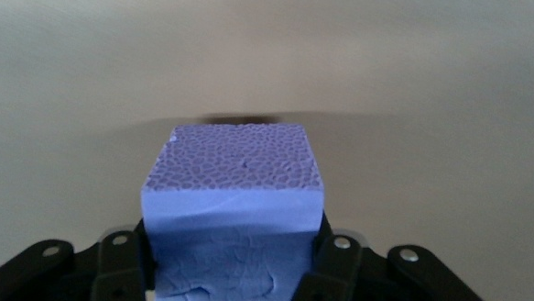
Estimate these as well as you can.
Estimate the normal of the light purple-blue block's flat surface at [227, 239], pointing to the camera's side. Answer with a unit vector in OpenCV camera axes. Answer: x=0.07, y=0.37, z=-0.93
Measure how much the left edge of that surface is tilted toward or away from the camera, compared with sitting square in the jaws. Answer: 3° toward
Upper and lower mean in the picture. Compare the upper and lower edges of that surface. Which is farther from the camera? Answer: Lower
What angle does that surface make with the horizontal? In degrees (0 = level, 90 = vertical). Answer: 3°
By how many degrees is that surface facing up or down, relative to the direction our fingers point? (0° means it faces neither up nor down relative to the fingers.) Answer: 7° down
